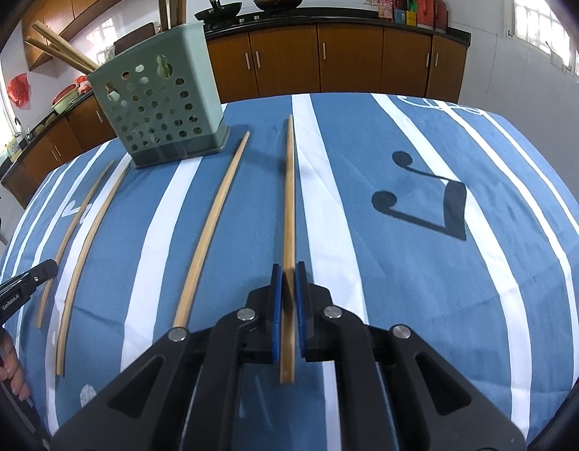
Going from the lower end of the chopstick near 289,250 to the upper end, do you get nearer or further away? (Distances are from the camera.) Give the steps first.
Ends: upper 290,114; lower 288,384
Axis, lower to upper (right, down, forward): [0.01, -0.80, 0.60]
Result: further away
